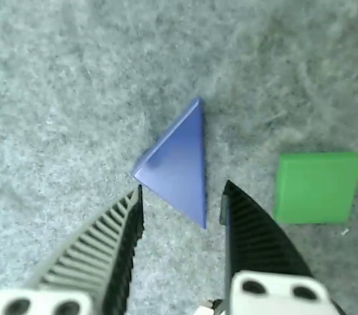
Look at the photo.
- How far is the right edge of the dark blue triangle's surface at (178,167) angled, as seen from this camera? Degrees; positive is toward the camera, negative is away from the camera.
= -2
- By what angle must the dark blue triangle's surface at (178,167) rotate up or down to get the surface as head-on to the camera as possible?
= Turn it up by 24°
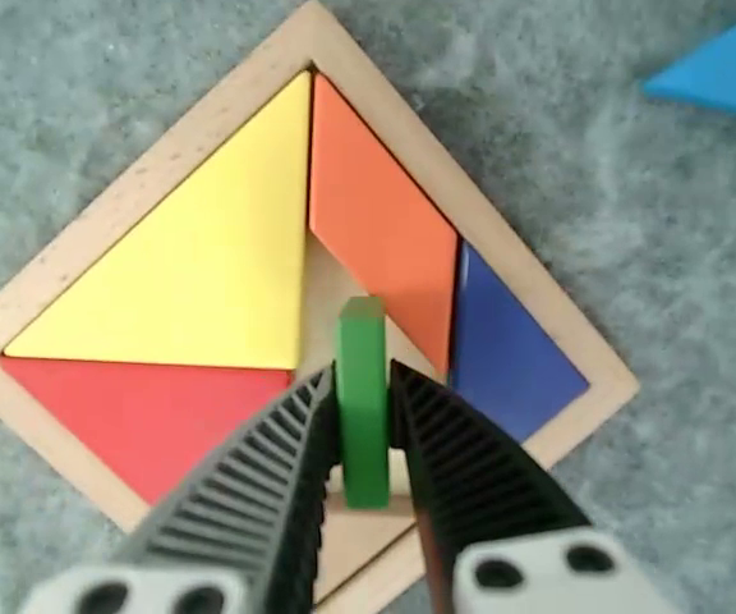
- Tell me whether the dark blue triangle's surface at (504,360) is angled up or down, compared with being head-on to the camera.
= Down
